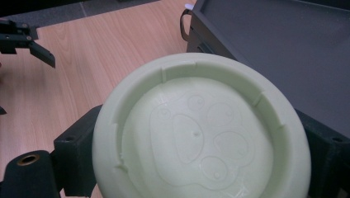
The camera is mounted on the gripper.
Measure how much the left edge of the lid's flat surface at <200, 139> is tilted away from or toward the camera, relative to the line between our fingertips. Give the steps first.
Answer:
Normal (right, down, forward): [0.03, -0.50, -0.86]
Line between the fingertips: [1.00, 0.01, 0.01]
Result: toward by 1 degree
